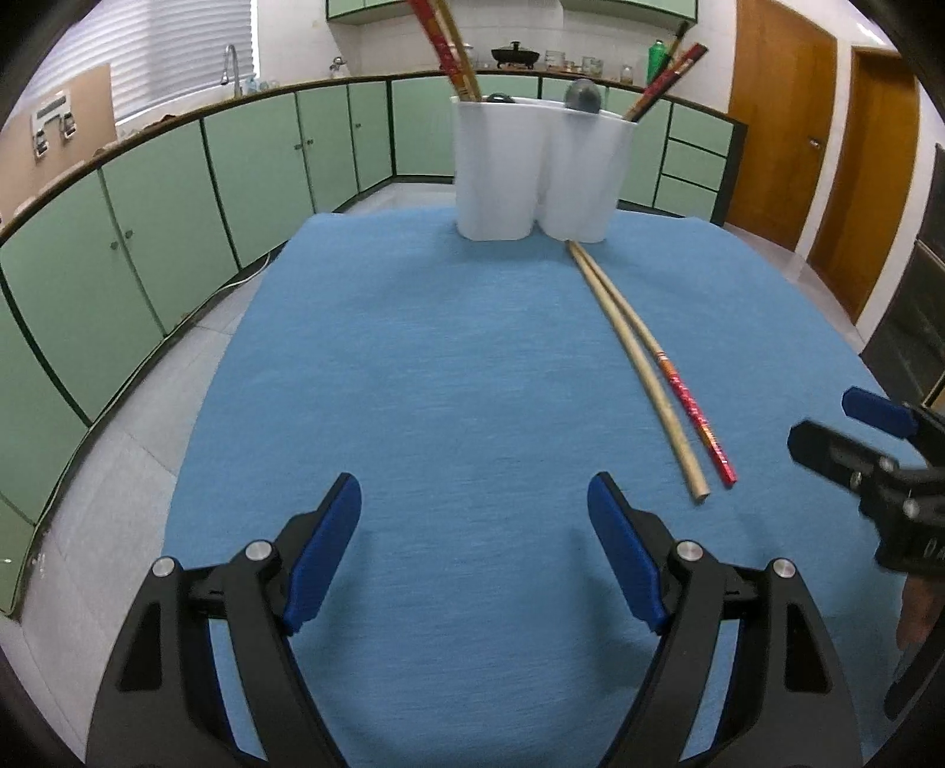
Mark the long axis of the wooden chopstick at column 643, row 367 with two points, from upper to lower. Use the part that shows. column 567, row 241 and column 703, row 501
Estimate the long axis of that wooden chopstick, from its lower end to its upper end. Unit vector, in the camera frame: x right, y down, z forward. (-0.08, -0.73, 0.67)
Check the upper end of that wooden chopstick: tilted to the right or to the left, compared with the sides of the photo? left
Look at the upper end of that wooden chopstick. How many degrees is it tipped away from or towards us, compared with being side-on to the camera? away by 44 deg
